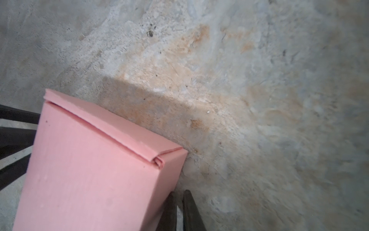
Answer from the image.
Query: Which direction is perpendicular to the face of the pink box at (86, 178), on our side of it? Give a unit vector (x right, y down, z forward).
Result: [-0.28, -0.10, -0.95]
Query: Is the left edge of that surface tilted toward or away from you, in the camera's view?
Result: away
